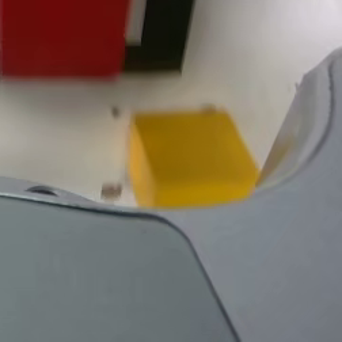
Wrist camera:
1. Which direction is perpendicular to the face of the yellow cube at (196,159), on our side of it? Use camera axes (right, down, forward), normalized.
[0.13, -0.65, -0.75]
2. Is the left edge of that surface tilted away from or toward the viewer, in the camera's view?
toward
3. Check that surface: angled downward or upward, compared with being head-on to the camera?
up
